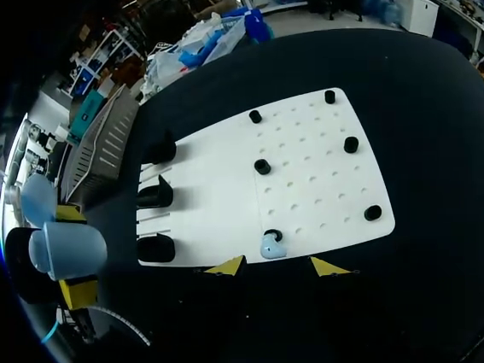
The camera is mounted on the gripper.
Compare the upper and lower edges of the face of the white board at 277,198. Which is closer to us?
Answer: the lower edge
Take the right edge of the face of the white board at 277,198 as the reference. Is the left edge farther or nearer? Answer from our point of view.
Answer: farther
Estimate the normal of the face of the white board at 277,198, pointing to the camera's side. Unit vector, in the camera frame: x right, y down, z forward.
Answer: x=-0.43, y=-0.30, z=-0.85
